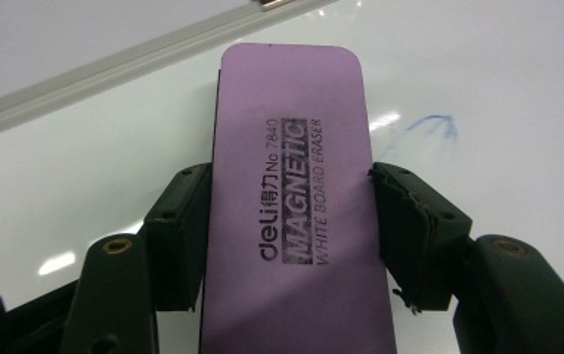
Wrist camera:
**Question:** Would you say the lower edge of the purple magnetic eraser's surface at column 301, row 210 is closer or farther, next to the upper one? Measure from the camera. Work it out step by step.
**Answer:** Normal (right, down, forward): x=0.10, y=-0.36, z=-0.93
Result: Closer.

